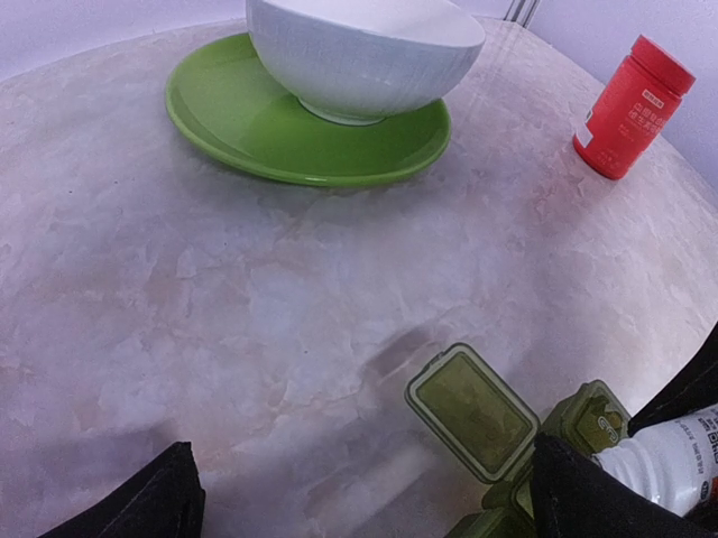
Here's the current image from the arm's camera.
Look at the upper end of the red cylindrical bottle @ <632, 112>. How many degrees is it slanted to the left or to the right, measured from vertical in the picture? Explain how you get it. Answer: Ends: upper <670, 55>; lower <592, 167>
Result: 35° right.
